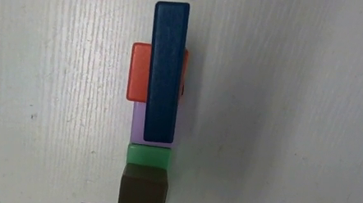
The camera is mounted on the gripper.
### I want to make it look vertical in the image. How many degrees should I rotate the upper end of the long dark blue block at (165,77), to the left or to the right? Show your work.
Ends: upper (172,2); lower (158,142)
Result: turn it to the left by 6°

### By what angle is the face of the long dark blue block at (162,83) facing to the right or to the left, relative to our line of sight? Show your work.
Normal (right, down, forward): (0.11, 0.11, -0.99)
Result: to the right by 3°

